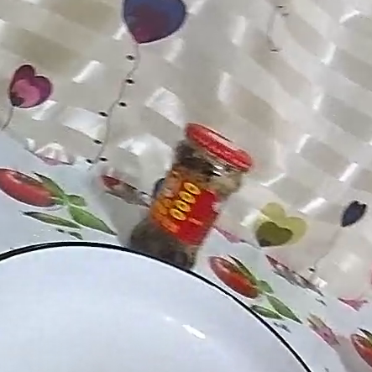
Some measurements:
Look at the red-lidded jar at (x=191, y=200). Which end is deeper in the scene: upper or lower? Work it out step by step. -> Ends: upper (x=224, y=137); lower (x=155, y=262)
Axis, lower to upper (right, down, forward): x=0.48, y=-0.84, z=-0.25
Result: The lower end.
